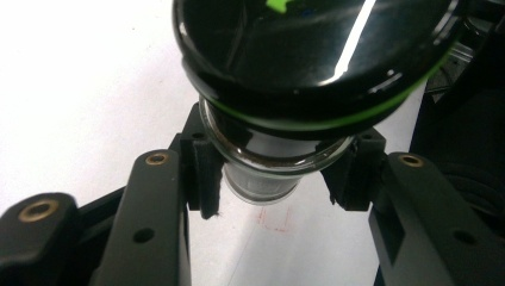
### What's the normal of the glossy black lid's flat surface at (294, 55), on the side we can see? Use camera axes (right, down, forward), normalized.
(-0.13, -0.19, -0.97)

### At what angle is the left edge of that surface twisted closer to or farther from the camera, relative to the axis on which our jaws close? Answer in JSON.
{"direction": "farther", "degrees": 7}

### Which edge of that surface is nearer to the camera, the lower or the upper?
Lower

